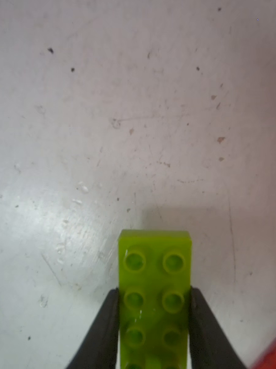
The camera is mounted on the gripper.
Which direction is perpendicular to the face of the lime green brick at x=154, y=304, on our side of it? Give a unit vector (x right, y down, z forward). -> (-0.13, 0.07, -0.99)
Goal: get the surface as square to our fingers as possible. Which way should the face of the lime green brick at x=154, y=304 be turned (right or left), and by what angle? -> turn it 5° right
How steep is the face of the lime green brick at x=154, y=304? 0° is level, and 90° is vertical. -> 6°
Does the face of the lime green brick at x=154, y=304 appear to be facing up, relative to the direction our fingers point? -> yes
